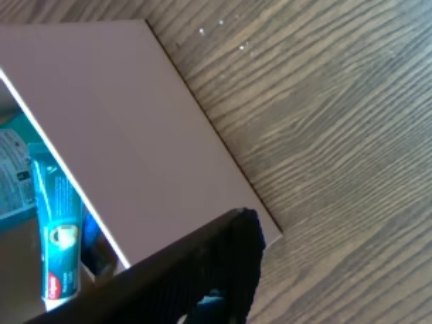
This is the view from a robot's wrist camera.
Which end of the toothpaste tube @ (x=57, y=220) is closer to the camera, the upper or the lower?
The upper end.
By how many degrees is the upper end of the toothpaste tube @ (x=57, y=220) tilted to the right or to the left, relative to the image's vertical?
8° to the left.
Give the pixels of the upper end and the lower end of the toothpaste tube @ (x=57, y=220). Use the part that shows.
(x=46, y=141) and (x=67, y=303)
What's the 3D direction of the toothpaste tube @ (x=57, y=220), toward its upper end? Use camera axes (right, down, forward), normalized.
[-0.06, -0.89, -0.45]
